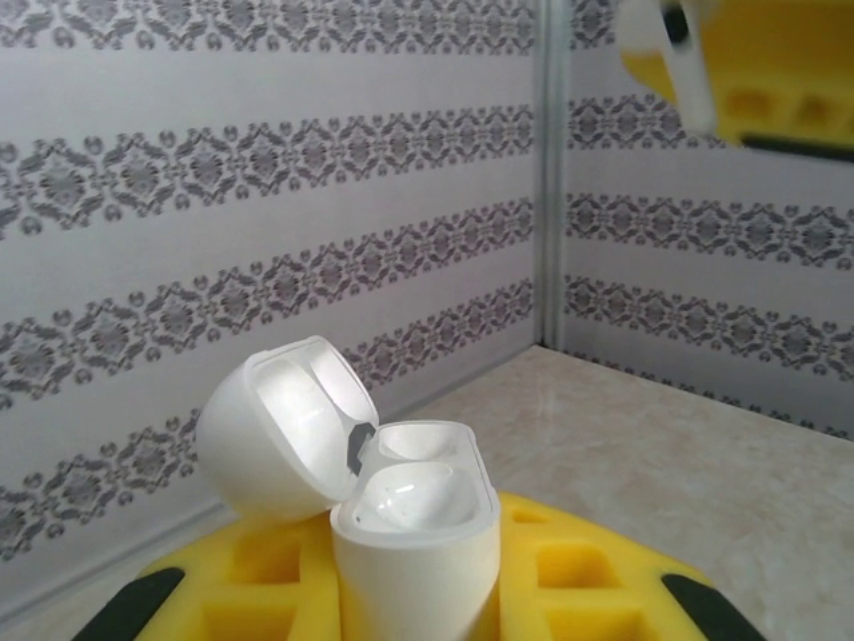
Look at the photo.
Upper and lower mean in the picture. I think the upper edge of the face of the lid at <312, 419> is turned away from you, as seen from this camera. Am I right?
Yes.
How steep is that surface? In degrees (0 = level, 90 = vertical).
60 deg.
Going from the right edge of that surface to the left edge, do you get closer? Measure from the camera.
Yes.
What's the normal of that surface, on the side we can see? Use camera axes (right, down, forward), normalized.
(0.82, -0.56, -0.14)
